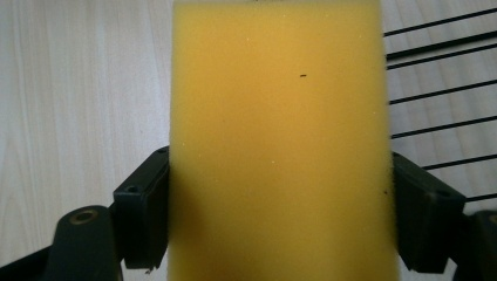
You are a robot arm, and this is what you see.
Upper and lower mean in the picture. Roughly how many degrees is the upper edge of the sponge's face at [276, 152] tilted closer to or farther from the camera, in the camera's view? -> 0 degrees.
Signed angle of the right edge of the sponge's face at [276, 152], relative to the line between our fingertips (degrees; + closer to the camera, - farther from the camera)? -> 0
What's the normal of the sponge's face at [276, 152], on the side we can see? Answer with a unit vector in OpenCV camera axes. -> x=0.00, y=-0.04, z=-1.00
